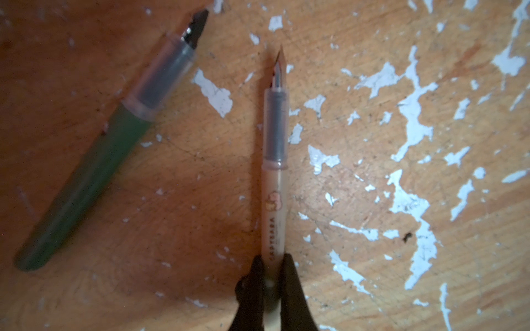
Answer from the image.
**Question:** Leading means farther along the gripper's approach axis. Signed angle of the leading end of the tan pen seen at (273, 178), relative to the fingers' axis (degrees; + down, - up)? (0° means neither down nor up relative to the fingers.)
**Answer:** -72

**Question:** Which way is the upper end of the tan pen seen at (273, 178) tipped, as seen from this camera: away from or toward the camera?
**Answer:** toward

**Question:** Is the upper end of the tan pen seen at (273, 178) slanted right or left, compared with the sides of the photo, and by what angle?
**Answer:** right by 1°

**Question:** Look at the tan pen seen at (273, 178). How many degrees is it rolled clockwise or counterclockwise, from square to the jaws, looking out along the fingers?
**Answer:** 0°

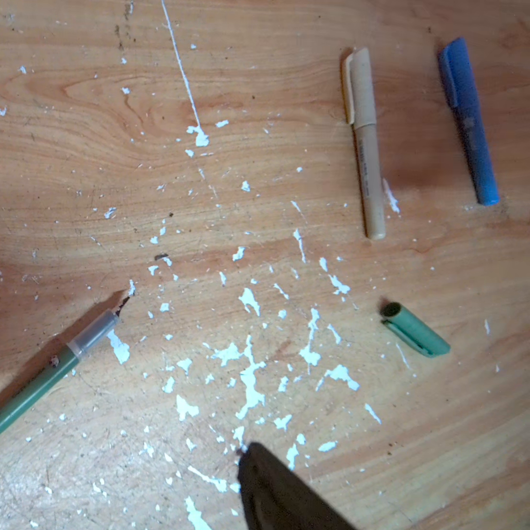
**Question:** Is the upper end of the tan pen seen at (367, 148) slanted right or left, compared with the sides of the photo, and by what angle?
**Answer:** left by 7°

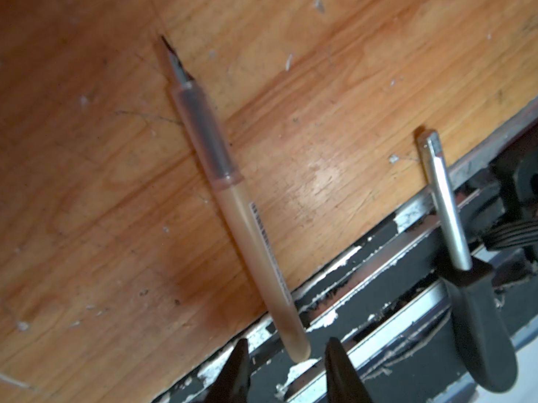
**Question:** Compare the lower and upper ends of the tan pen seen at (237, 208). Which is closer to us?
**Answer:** upper

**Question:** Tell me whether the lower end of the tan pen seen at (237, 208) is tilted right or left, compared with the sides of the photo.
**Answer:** right

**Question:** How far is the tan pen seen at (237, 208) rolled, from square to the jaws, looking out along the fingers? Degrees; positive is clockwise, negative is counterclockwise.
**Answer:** -21

